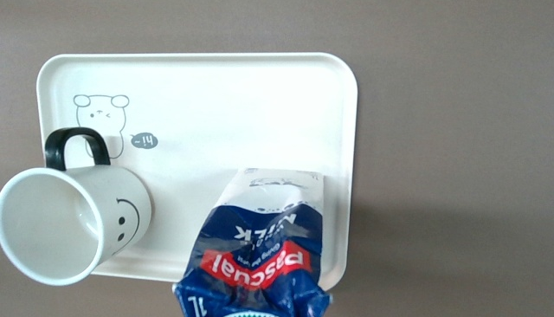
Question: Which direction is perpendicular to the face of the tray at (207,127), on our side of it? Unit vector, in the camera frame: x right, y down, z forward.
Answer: x=-0.14, y=0.08, z=-0.99

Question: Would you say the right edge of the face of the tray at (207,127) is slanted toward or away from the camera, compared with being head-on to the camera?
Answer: toward the camera

